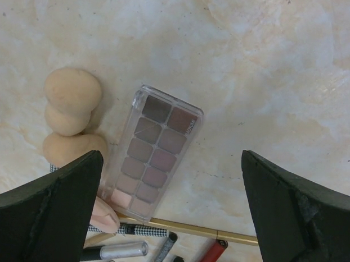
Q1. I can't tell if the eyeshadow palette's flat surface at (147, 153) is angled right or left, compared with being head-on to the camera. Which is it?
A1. Left.

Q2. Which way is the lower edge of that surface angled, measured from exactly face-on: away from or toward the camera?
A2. Away from the camera.

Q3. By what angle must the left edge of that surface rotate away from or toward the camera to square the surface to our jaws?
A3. Turn it toward the camera by 14 deg.

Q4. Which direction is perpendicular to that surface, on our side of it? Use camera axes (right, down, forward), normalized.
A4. [-0.22, 0.48, -0.85]

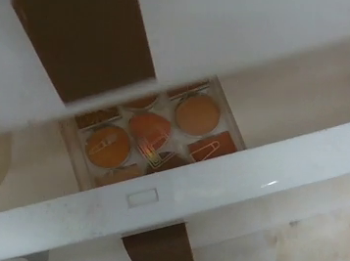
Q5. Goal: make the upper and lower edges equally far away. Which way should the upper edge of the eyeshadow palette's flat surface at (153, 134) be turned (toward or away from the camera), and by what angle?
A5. Turn it toward the camera by 19 deg.

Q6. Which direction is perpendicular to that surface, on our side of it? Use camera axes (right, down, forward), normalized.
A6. [0.01, -0.33, -0.94]

